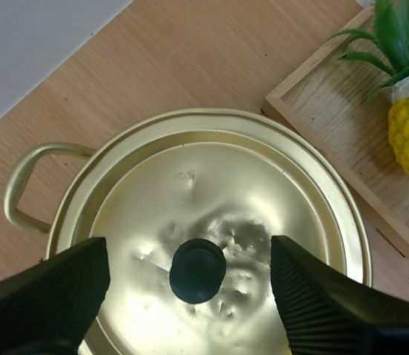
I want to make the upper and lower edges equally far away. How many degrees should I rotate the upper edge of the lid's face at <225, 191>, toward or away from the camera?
turn it toward the camera by 8 deg
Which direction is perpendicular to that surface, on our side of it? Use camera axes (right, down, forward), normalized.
[-0.11, -0.19, -0.98]
